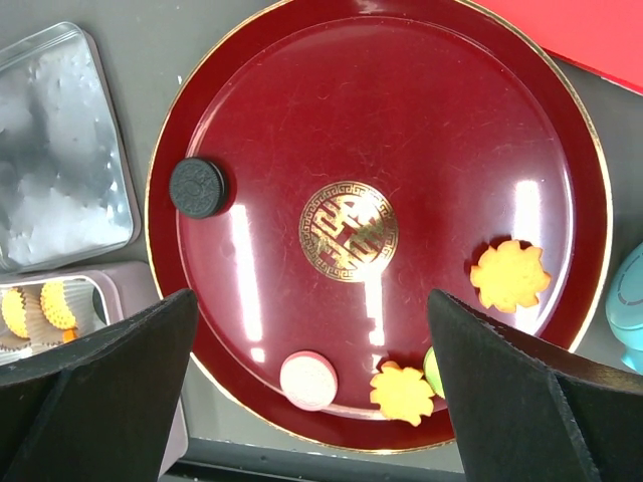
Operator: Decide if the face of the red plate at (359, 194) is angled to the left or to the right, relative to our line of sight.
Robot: left
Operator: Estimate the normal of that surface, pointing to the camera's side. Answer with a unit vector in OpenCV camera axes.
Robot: (-0.29, 0.14, -0.95)
